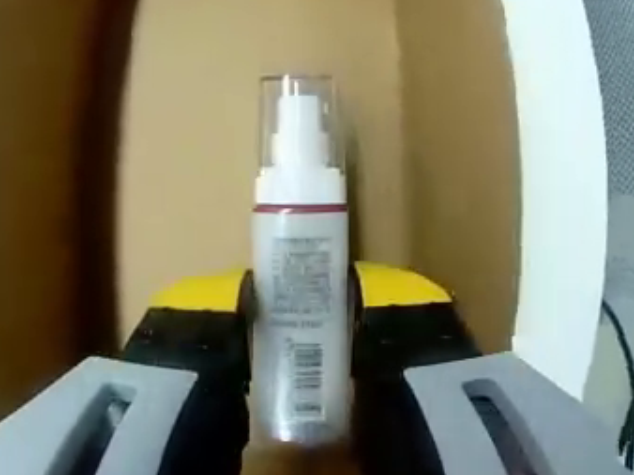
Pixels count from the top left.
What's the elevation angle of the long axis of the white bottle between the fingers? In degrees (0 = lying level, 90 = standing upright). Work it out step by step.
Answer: Ends: lower (x=299, y=444); upper (x=301, y=75)
Axis, upper to lower (right, down, forward): x=0.00, y=1.00, z=-0.05
Up: x=0.12, y=0.12, z=-0.99
Result: 9°
